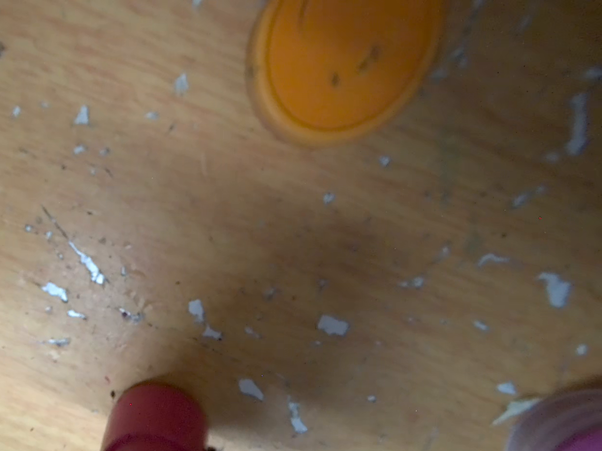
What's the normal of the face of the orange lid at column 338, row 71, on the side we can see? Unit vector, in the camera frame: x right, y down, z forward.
x=0.27, y=0.14, z=-0.95
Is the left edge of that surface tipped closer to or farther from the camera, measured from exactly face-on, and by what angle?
closer by 19°
